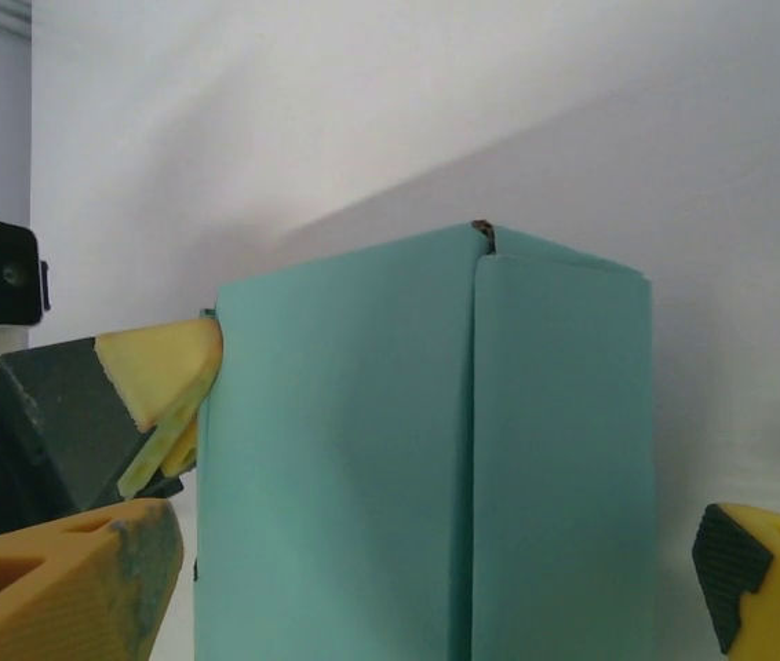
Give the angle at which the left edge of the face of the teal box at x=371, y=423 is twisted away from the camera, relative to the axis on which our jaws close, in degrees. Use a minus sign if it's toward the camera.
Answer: 52
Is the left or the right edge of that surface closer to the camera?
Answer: The right edge.
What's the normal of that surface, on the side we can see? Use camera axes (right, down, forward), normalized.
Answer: x=-0.84, y=-0.07, z=-0.54
